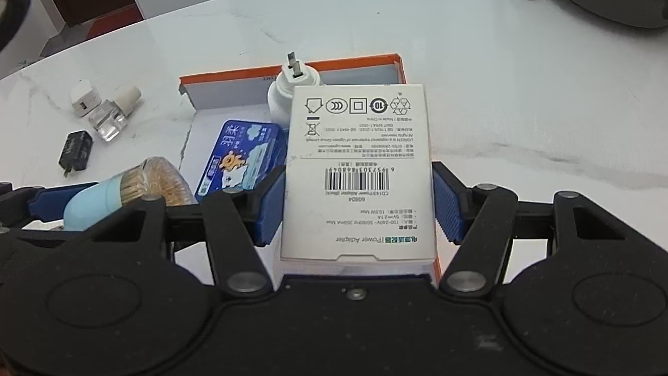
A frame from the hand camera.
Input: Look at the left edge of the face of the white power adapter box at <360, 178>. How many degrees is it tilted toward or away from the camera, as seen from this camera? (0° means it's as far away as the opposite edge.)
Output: 1° away.
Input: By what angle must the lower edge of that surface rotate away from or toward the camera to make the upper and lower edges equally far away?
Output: Turn it 16° away from the camera.
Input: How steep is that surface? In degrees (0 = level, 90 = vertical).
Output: 15°.
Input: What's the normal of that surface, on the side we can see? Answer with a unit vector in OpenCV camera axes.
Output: x=-0.08, y=-0.26, z=-0.96
